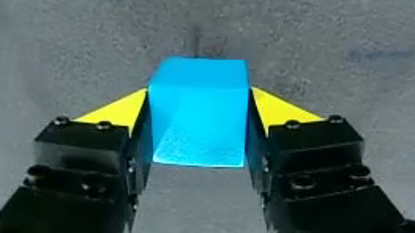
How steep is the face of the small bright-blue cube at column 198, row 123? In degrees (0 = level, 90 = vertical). 4 deg
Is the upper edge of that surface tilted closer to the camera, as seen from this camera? Yes
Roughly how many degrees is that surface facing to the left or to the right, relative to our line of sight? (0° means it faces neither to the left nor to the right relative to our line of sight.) Left by 5 deg
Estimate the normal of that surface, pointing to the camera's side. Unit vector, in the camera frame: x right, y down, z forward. [-0.06, 0.43, -0.90]
